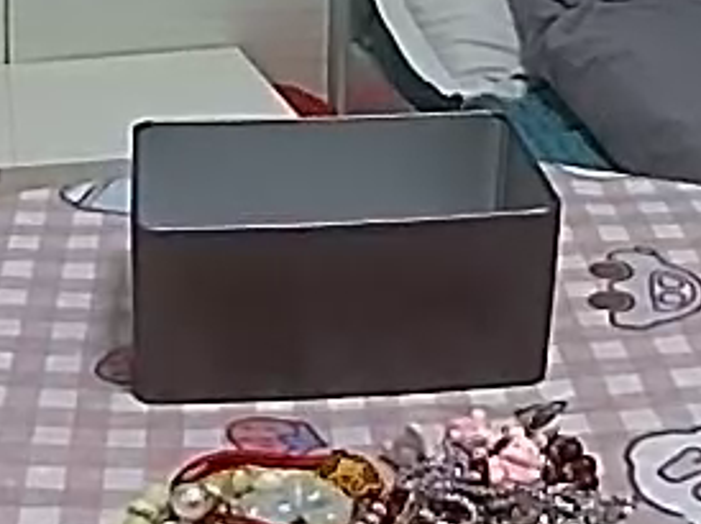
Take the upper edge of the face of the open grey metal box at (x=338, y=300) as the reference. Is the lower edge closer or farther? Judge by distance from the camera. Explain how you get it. Normal (right, down, forward): x=0.13, y=0.45, z=-0.88
Result: Farther.
